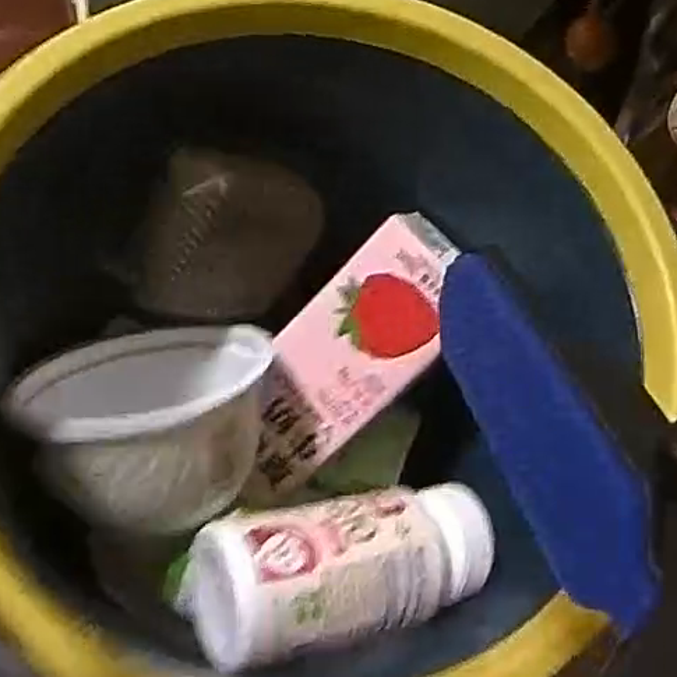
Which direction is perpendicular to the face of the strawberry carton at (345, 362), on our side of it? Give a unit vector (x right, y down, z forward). (-0.31, 0.15, -0.94)
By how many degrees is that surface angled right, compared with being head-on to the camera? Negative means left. -18
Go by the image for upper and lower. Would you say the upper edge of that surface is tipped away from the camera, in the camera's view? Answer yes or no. No.
